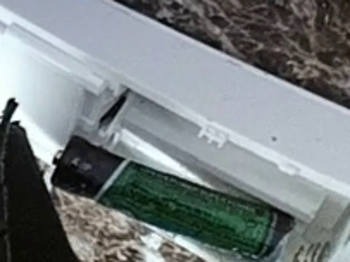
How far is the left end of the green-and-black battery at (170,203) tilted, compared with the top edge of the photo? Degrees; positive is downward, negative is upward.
-19
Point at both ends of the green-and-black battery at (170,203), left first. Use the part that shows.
(56,159) and (288,240)
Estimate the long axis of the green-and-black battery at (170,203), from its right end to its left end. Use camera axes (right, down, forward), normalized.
(-0.94, -0.35, 0.01)
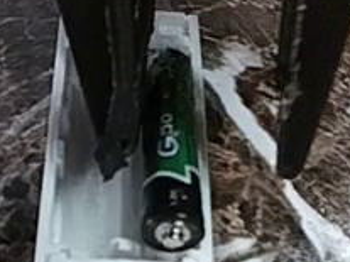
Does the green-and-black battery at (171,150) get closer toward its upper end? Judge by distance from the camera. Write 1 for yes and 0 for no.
0
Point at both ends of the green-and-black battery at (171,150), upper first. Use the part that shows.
(168,49) and (172,250)
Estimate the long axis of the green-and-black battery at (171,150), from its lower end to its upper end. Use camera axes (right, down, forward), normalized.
(-0.01, -0.74, 0.67)
